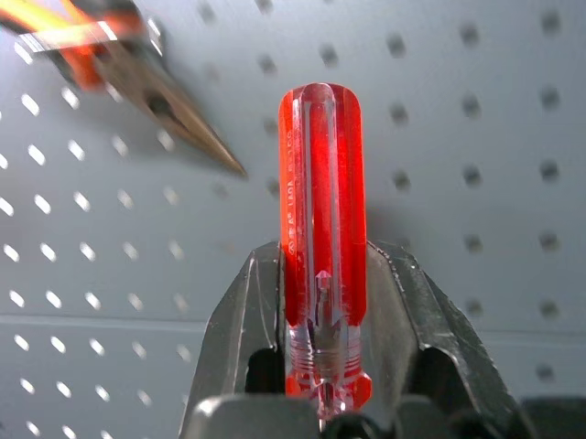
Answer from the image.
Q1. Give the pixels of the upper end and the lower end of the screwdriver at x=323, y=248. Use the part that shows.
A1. x=320, y=83 and x=325, y=423

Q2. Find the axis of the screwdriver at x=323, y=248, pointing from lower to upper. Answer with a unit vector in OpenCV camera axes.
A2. (-0.01, -1.00, 0.02)

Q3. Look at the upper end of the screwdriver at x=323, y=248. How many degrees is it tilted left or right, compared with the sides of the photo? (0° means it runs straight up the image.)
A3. Left by 1 degree

